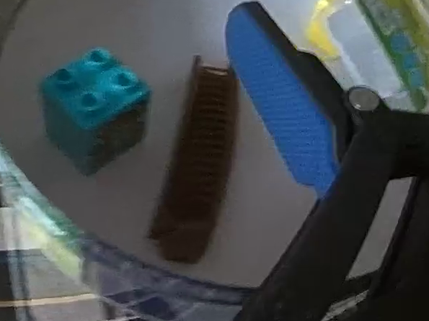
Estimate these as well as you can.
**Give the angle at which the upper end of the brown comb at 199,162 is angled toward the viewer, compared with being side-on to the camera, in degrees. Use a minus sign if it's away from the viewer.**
-30

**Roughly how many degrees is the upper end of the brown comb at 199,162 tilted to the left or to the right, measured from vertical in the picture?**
To the right by 11°

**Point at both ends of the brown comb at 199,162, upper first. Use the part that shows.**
216,58 and 174,263

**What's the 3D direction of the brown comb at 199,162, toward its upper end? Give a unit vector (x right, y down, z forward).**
[0.10, -0.87, 0.49]

